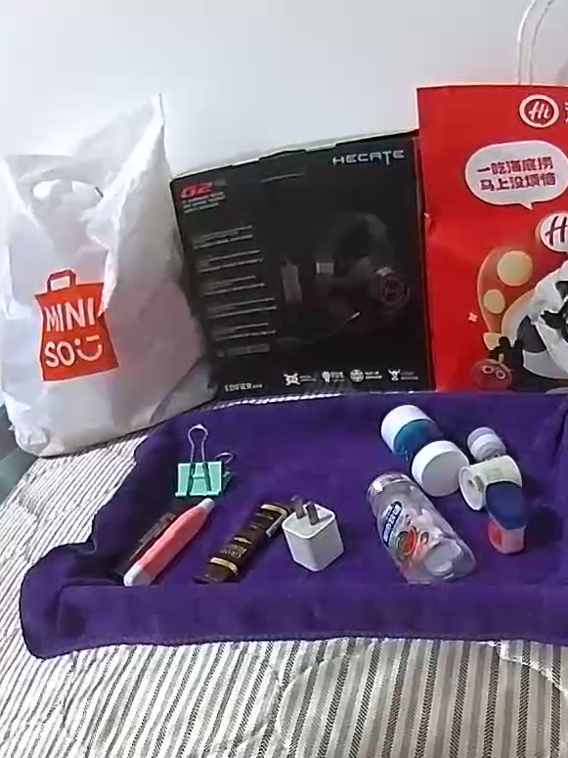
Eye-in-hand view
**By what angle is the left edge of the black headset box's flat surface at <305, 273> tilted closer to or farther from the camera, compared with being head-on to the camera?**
Farther by 20°

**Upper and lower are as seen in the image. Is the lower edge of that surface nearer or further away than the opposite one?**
Further away

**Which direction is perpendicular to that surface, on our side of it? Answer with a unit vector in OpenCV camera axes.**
[-0.33, 0.44, -0.83]

